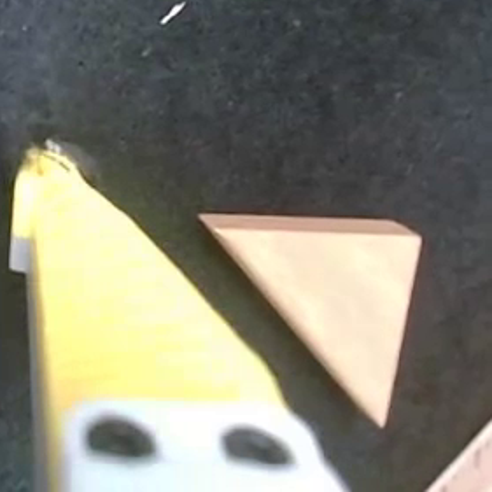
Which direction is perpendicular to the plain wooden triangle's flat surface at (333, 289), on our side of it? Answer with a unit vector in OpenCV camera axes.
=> x=0.37, y=0.42, z=-0.83
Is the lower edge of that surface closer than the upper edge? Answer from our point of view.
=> No
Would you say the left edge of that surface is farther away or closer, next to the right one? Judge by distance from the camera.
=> Closer
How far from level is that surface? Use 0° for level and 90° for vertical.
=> 3°
